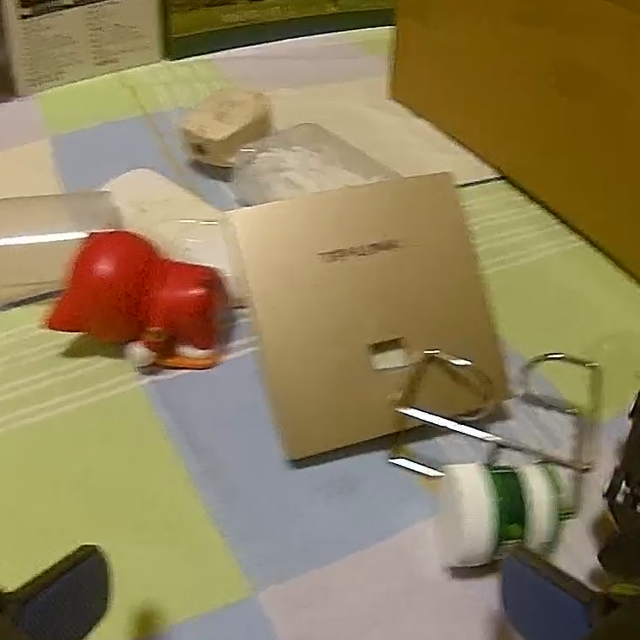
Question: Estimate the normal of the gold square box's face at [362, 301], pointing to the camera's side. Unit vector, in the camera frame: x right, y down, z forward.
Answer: [0.16, -0.18, -0.97]

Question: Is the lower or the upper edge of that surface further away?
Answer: The upper edge.

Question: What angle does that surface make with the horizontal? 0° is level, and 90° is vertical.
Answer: 39 degrees.

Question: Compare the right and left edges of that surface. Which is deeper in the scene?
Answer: The right edge.

